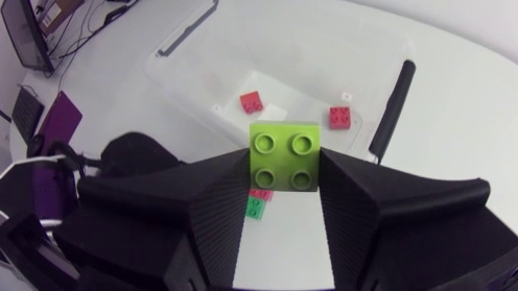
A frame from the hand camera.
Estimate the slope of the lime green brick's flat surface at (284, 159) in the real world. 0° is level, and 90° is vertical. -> 30°
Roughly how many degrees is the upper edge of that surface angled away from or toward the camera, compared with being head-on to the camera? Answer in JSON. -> {"direction": "toward", "degrees": 14}
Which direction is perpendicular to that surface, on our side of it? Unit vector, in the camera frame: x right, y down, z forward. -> [-0.15, 0.18, -0.97]
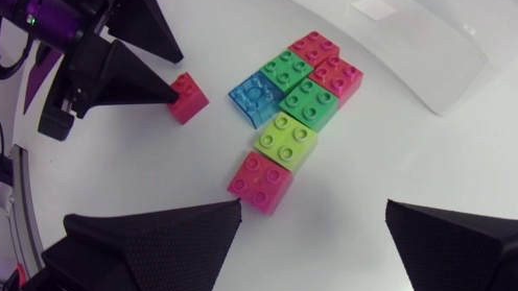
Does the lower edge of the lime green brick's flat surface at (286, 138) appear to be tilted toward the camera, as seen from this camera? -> yes
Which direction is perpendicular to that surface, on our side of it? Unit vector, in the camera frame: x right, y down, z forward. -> [-0.22, -0.36, -0.91]
